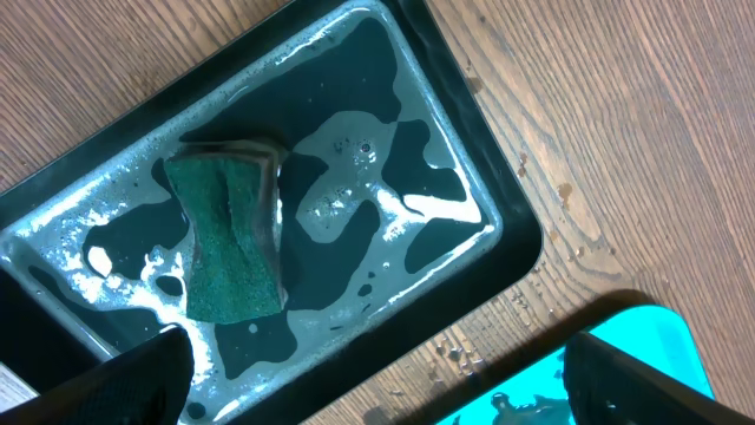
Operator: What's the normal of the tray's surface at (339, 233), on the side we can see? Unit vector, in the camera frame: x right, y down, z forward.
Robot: (0.16, 0.25, -0.96)
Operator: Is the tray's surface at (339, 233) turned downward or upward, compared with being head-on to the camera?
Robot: Down.
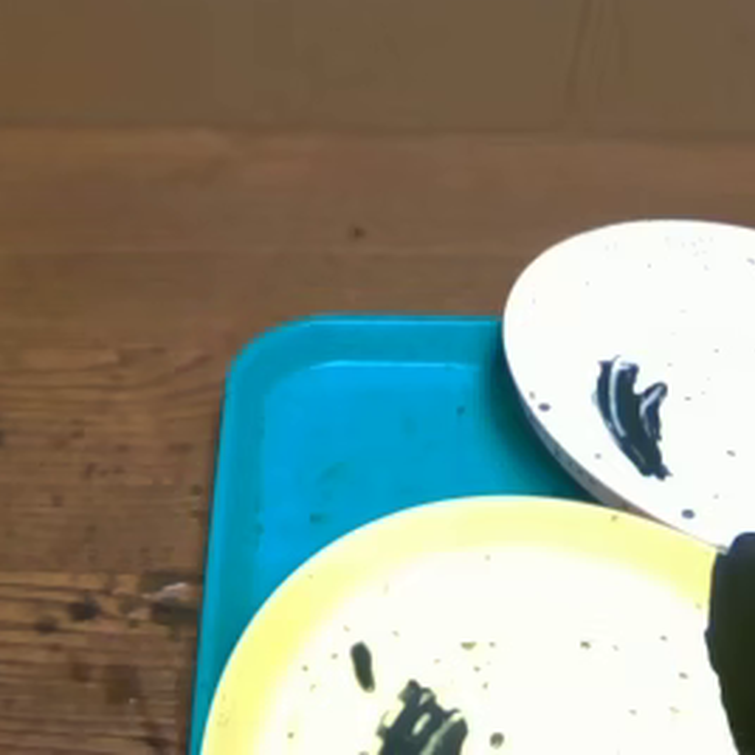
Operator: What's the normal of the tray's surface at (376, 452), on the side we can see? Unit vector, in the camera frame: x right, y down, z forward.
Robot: (0.08, -0.77, -0.63)
